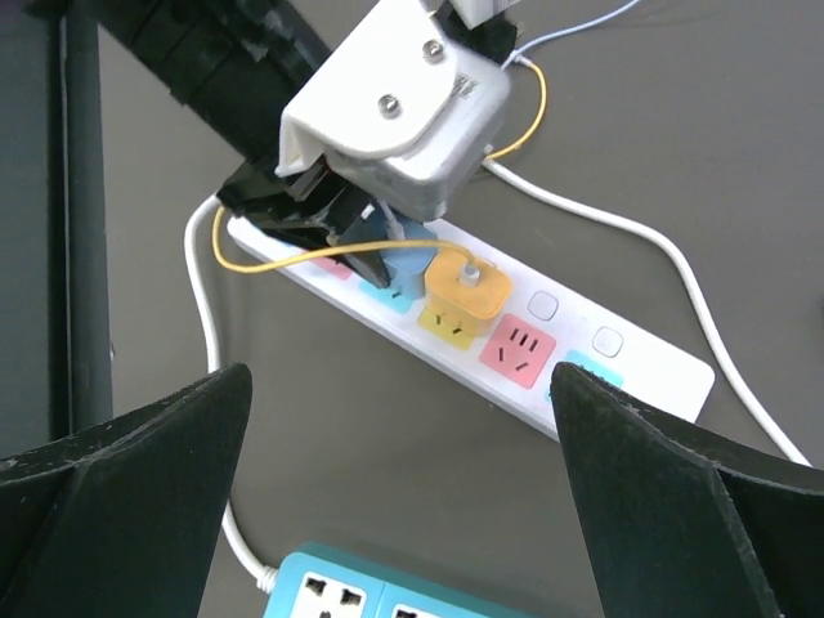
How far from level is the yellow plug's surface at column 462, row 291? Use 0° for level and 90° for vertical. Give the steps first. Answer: Normal (right, down, forward): (-0.05, -0.26, -0.96)
Up: (-0.05, -0.29, -0.96)
Result: 2 deg
